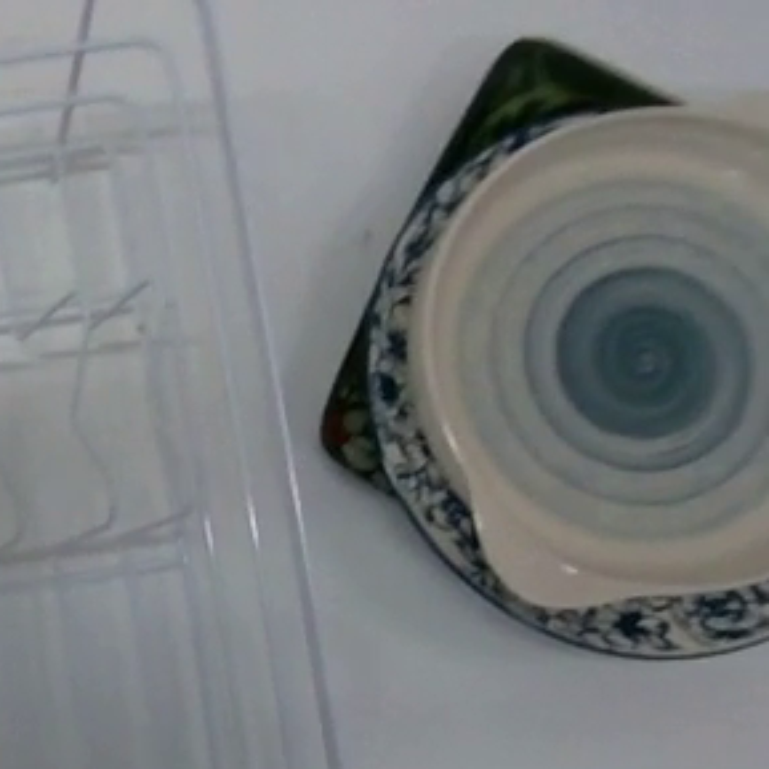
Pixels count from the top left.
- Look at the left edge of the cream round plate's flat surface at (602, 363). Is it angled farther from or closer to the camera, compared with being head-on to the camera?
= Closer to the camera
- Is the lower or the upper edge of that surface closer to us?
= The lower edge
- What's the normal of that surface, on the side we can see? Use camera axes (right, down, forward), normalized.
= x=0.36, y=-0.26, z=-0.90
